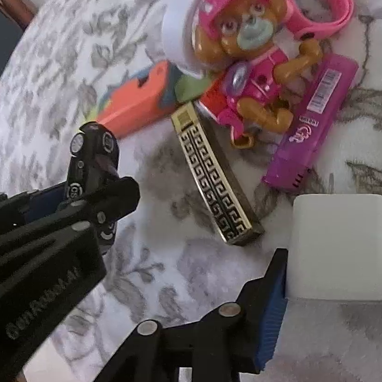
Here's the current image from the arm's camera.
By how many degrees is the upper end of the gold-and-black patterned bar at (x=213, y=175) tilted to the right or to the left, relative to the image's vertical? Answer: left by 24°
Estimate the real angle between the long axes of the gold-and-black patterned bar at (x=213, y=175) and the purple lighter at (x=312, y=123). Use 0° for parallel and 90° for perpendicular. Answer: 57°
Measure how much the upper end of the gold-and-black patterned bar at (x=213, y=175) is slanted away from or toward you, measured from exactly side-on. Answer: away by 28°
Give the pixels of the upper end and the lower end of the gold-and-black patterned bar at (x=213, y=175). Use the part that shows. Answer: (x=184, y=104) and (x=246, y=244)
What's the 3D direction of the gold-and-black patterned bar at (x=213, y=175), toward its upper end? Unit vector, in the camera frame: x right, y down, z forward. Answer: x=-0.35, y=-0.83, z=0.43
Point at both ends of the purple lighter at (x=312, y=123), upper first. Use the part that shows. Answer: (x=348, y=57) and (x=277, y=190)
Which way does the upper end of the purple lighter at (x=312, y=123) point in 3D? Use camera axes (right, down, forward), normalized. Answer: x=0.45, y=-0.89, z=-0.07
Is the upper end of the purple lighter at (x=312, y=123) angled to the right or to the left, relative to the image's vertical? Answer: right
